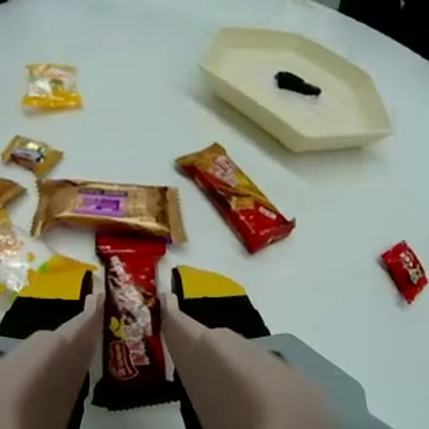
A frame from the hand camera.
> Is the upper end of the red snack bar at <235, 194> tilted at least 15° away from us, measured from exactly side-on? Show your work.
Ends: upper <193, 143>; lower <276, 246>
Axis, lower to upper (right, down, forward): x=-0.54, y=-0.75, z=0.39
Result: Yes
